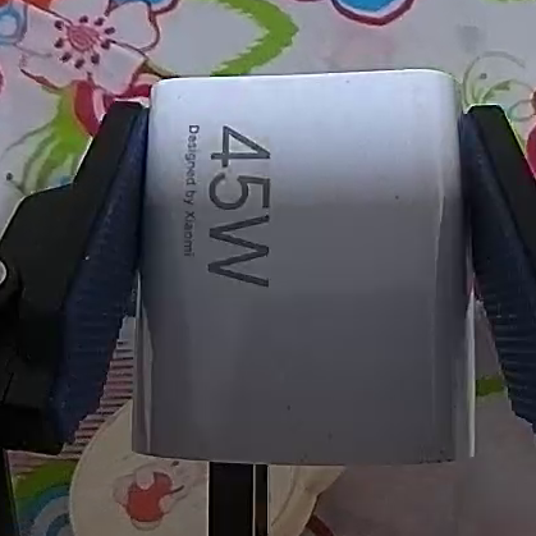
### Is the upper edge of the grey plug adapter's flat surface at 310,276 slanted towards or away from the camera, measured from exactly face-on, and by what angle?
Away by 4°.

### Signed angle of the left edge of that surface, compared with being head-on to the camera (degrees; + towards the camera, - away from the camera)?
-5

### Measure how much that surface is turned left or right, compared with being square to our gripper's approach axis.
Left by 8°.

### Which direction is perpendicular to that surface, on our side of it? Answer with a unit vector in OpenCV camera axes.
[-0.14, -0.09, -0.99]

